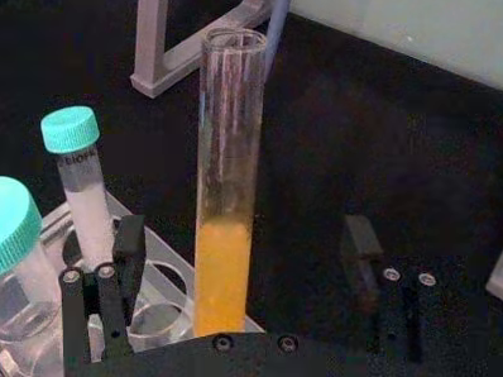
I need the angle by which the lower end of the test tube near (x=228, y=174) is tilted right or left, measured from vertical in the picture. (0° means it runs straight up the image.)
3° left
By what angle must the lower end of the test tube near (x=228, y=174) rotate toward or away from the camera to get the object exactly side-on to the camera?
Turn it 41° toward the camera
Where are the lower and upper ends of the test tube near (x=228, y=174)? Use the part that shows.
(x=220, y=337) and (x=234, y=29)
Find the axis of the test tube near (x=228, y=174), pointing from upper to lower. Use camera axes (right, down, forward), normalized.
x=-0.06, y=0.78, z=0.62
